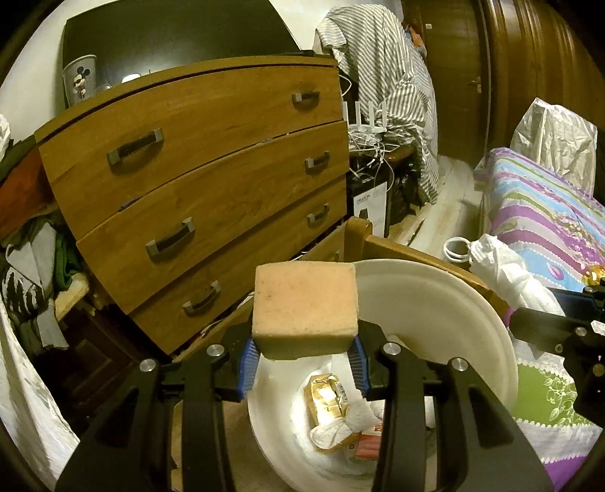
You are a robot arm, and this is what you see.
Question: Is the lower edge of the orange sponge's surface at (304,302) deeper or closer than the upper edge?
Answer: Closer

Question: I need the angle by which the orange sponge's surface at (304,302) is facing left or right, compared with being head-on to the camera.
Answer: 0°

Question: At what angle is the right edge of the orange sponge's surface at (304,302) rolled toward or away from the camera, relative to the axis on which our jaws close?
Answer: 0°

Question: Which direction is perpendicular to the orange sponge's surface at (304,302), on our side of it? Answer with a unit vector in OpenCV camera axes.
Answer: x=0.00, y=-0.63, z=-0.78

